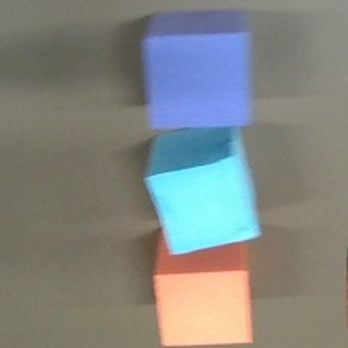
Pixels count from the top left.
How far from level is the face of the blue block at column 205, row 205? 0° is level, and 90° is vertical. 1°
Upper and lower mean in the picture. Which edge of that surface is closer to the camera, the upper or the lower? upper
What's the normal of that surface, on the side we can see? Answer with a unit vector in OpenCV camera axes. [-0.04, 0.51, -0.86]
